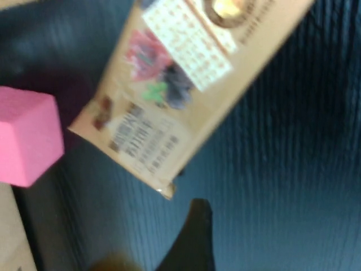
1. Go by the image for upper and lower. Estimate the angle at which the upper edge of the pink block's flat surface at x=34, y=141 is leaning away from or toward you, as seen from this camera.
toward by 8 degrees
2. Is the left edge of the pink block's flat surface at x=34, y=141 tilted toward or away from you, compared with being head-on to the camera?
toward
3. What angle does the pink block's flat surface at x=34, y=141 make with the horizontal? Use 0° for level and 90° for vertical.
83 degrees
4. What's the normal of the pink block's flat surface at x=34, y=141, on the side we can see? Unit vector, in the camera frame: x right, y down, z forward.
x=0.98, y=0.07, z=-0.18
